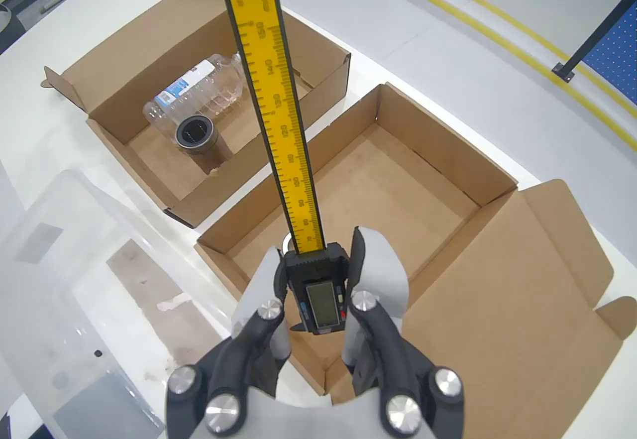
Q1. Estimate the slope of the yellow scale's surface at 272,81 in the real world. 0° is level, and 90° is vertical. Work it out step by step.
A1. Normal (right, down, forward): (0.14, 0.48, -0.87)
Up: (-0.03, -0.36, -0.93)
Result: 50°

